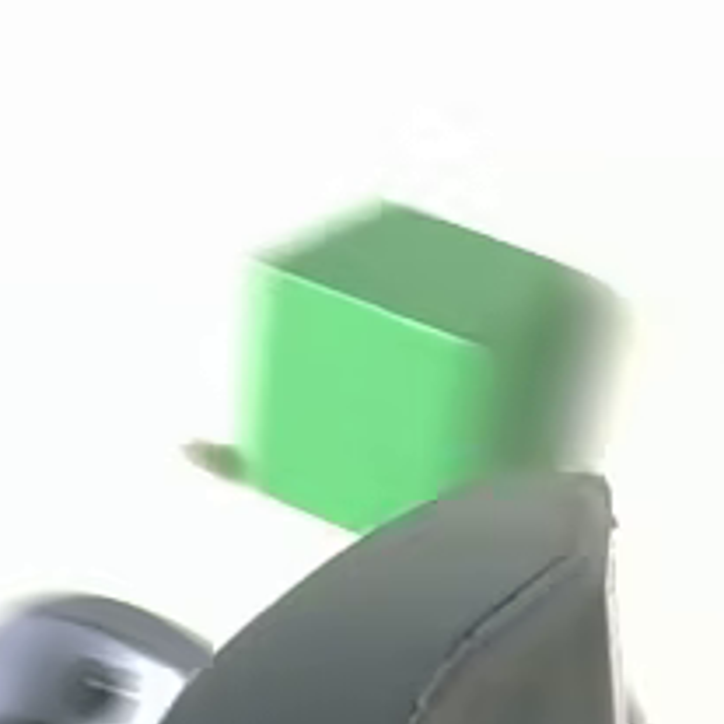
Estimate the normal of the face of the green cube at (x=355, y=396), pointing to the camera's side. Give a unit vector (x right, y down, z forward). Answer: [-0.50, 0.32, -0.81]
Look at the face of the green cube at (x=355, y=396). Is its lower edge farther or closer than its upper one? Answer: Farther.
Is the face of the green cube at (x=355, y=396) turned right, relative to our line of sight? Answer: No.
